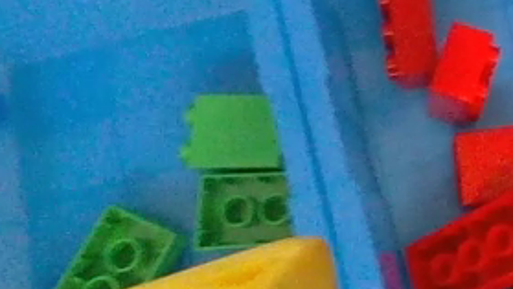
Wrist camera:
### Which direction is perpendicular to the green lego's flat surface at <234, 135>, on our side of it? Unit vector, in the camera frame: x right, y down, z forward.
(-0.25, -0.14, -0.96)

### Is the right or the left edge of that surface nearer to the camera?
right

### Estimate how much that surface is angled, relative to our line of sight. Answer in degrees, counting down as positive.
-9

